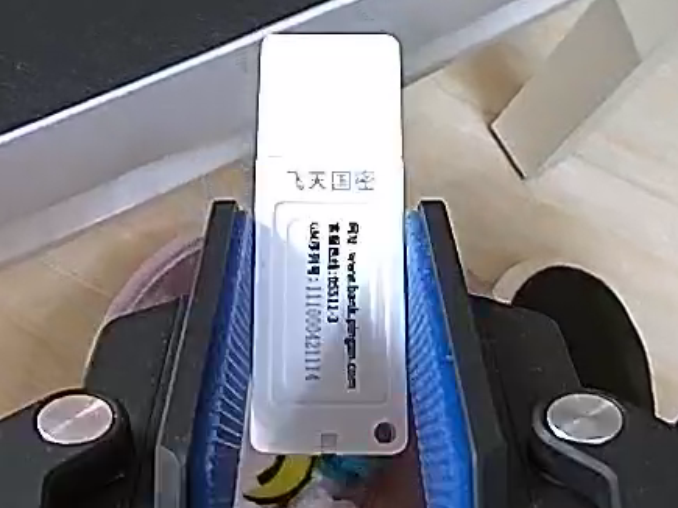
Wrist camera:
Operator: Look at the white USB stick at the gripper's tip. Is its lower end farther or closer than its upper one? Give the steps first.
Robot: Ends: lower <336, 455>; upper <322, 35>
Axis, upper to lower (right, down, forward): (0.04, 0.99, -0.15)
Result: closer
